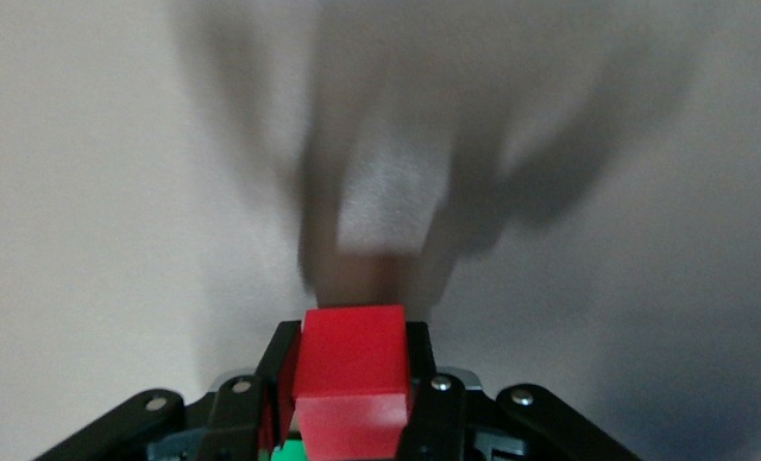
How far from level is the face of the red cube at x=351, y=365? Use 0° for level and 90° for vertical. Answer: 82 deg.
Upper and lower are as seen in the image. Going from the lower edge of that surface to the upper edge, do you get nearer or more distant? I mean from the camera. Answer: More distant.
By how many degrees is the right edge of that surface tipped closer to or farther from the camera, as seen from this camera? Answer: Closer to the camera by 10 deg.
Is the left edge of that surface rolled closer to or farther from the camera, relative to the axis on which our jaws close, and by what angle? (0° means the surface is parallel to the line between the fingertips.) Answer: Farther from the camera by 5 deg.
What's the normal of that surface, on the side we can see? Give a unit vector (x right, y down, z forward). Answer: [-0.10, -0.72, -0.69]
